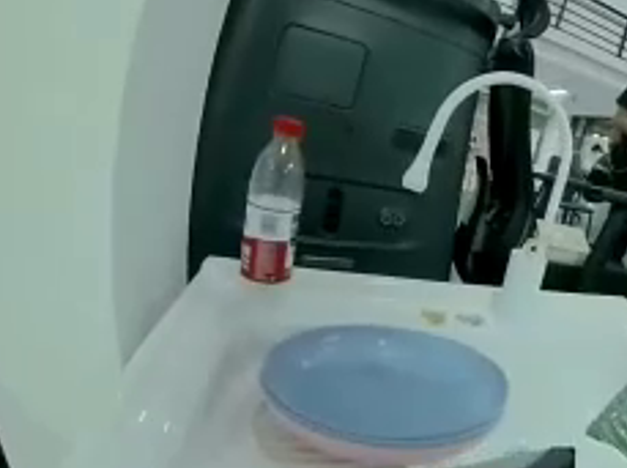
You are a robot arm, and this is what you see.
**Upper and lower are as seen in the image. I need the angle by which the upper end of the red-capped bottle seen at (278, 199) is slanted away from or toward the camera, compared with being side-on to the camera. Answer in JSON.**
{"direction": "toward", "degrees": 5}

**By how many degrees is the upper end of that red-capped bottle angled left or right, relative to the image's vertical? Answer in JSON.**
{"direction": "right", "degrees": 6}

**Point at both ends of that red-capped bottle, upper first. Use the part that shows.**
(290, 117) and (273, 283)

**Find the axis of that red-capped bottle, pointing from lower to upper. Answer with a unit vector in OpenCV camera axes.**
x=0.08, y=-0.99, z=-0.14

